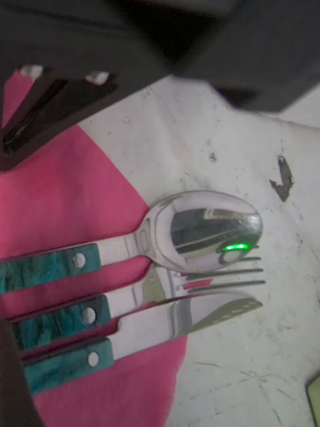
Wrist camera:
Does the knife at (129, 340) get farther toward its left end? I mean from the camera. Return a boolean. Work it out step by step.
Ends: left (27, 383); right (249, 288)
Axis, right to left (right, down, forward): [-0.61, 0.17, -0.77]
Result: False
